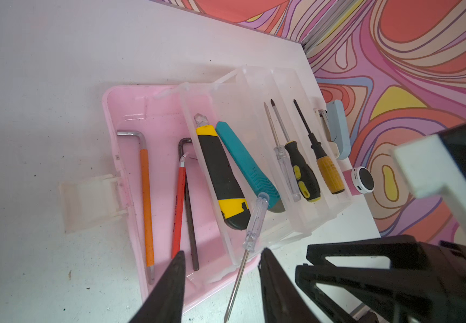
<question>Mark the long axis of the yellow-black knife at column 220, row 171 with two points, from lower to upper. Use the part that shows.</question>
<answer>column 242, row 230 and column 198, row 113</answer>
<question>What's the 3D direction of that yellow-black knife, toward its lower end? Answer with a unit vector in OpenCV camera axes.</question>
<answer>[0.38, 0.90, -0.20]</answer>
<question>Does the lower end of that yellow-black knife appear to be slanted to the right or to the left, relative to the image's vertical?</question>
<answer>right</answer>
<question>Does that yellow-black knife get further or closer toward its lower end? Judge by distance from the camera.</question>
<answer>closer</answer>
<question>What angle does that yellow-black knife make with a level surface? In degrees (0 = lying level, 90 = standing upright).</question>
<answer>2°</answer>
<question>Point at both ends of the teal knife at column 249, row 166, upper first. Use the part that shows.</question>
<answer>column 216, row 123 and column 283, row 211</answer>
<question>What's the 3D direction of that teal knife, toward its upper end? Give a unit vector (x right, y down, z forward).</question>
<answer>[-0.63, -0.78, 0.03]</answer>
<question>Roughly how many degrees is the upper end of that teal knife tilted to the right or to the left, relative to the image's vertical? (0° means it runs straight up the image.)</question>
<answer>left by 37°</answer>
